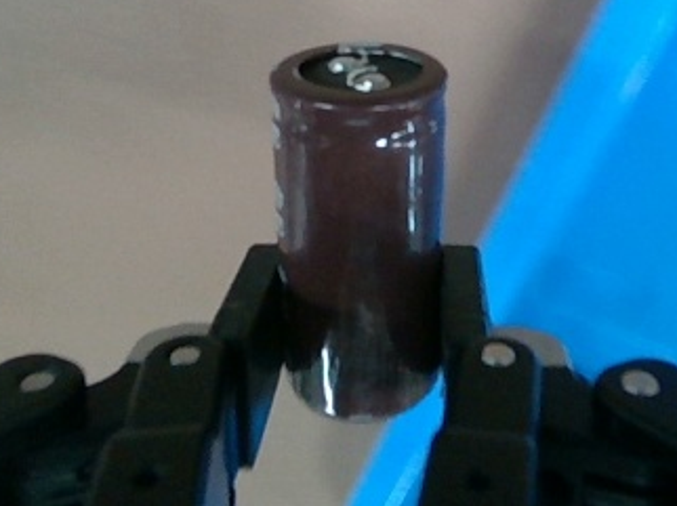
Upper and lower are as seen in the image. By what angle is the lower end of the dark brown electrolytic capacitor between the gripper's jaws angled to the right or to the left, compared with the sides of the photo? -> right by 1 deg
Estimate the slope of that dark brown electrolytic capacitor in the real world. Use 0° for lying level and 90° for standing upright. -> 0 deg
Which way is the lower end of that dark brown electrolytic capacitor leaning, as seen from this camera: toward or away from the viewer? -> away
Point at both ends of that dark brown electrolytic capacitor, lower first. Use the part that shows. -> (363, 417) and (356, 45)
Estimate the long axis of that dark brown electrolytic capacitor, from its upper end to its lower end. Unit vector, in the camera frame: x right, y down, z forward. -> x=0.03, y=0.87, z=0.49
